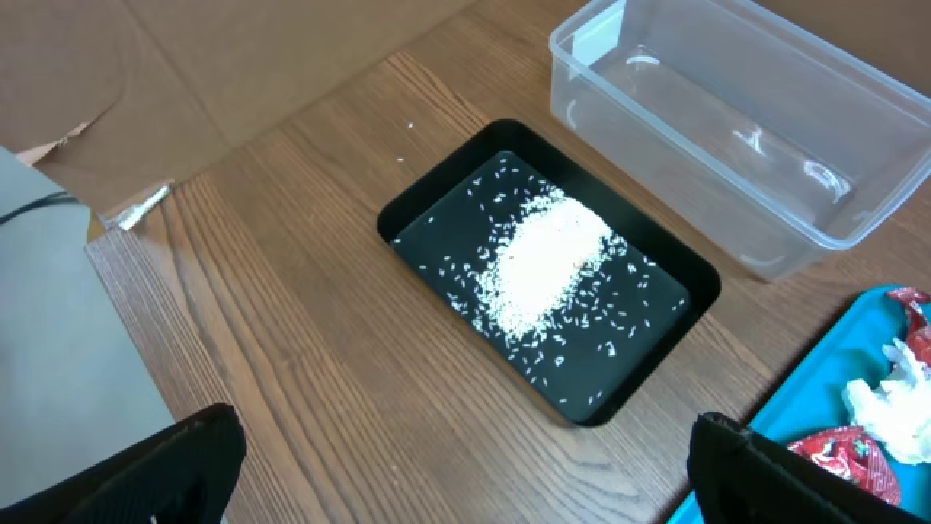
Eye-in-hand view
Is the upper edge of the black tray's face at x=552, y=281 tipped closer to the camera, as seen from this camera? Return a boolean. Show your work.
Normal (right, down, forward): [-0.06, -0.42, -0.91]
Result: false

